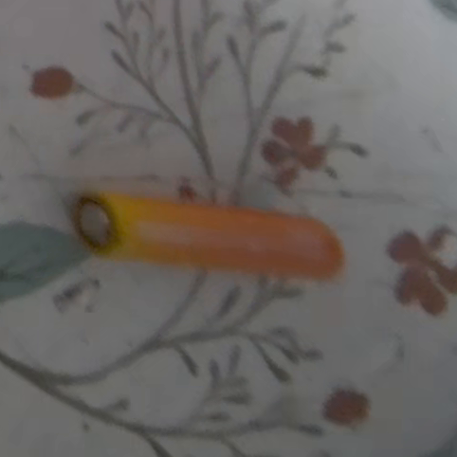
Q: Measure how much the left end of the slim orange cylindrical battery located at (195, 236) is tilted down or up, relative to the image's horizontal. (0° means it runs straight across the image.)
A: Up by 7 degrees.
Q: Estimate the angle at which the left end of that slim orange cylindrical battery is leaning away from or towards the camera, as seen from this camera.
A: Towards by 48 degrees.
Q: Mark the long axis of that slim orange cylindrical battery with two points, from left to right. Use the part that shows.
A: (74, 220) and (343, 255)
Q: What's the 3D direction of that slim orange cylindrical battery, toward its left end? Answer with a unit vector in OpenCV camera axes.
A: x=-0.66, y=0.00, z=-0.75
